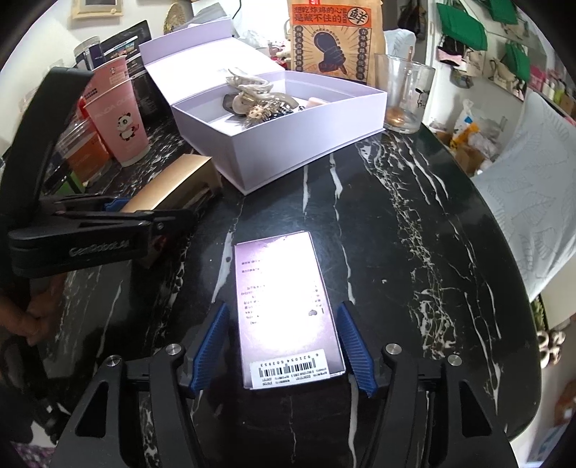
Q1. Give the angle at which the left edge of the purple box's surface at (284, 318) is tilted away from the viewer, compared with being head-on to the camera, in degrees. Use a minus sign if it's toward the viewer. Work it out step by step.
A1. Normal (right, down, forward): x=-0.04, y=-0.66, z=-0.75
Result: 3

